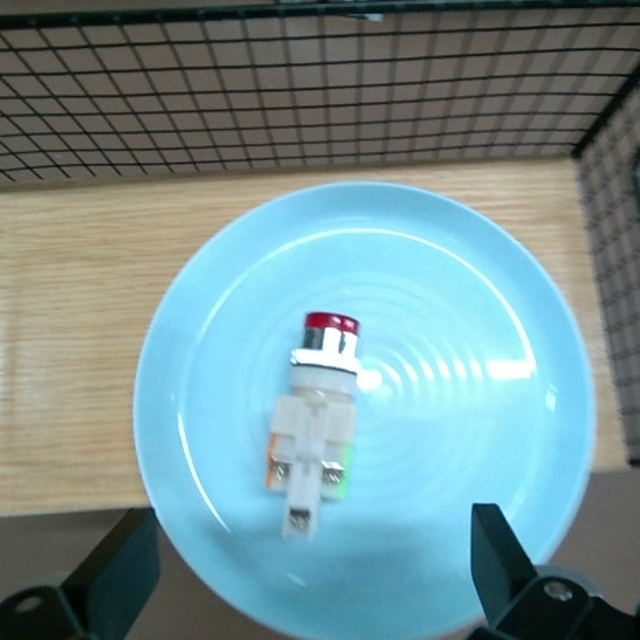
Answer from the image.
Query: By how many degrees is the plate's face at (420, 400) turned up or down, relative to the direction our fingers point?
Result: 18° up.
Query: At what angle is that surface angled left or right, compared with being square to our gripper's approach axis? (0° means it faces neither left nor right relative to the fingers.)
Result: 4° right.
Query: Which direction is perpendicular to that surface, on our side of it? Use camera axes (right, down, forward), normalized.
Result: (0.01, -0.23, -0.97)
